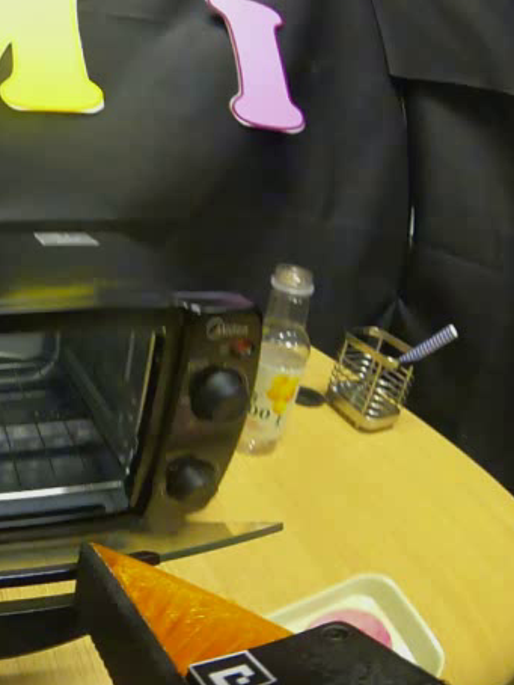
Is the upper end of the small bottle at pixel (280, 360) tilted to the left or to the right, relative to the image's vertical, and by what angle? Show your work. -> Ends: upper (293, 265); lower (257, 454)
Result: Right by 11°
